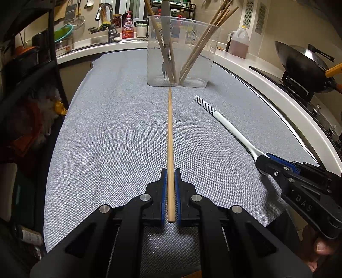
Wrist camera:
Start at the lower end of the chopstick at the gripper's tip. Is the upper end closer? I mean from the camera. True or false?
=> False.
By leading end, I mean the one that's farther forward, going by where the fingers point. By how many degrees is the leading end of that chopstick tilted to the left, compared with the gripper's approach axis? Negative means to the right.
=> 1
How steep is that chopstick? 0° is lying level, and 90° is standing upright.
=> 3 degrees.
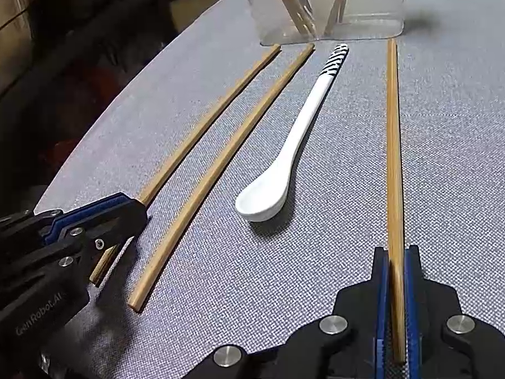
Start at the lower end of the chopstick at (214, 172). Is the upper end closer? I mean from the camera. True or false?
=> False.
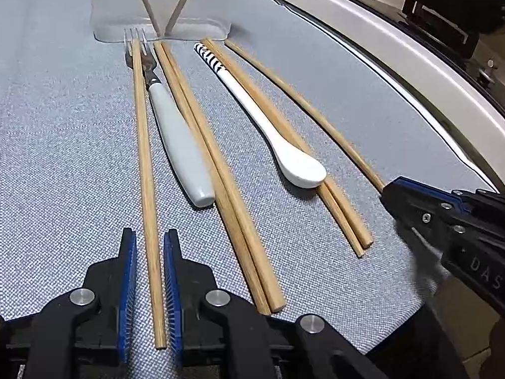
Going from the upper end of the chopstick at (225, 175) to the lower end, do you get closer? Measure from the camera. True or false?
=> True.
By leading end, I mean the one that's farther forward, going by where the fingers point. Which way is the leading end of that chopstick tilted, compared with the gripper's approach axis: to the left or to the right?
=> To the left.
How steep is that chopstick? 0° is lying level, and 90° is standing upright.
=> 1 degree.
